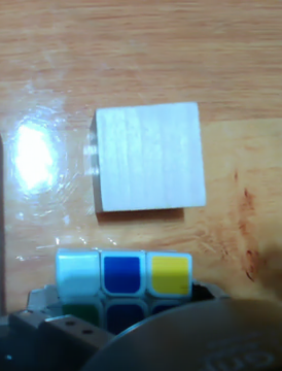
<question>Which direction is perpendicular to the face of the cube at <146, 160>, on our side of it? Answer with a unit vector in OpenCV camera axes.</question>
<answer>[0.18, -0.07, -0.98]</answer>
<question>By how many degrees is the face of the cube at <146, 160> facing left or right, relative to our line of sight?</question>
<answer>11 deg right</answer>
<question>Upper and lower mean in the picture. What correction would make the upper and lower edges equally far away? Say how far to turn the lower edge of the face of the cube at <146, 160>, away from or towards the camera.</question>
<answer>turn it 7 deg away from the camera</answer>
